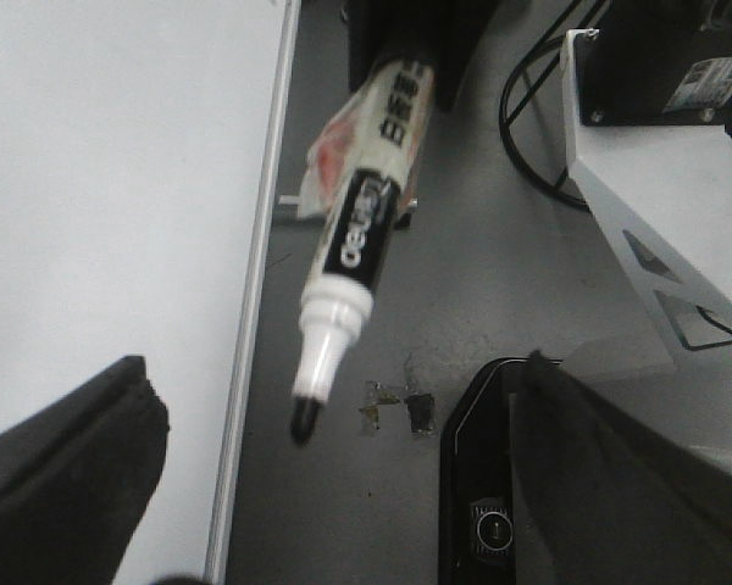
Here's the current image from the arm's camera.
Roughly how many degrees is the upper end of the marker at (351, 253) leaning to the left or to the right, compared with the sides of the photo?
Right by 17 degrees.
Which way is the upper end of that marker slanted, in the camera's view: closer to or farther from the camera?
Farther.
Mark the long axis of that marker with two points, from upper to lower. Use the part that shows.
(409, 59) and (294, 442)
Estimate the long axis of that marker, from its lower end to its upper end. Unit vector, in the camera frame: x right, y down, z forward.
[0.24, -0.87, 0.43]
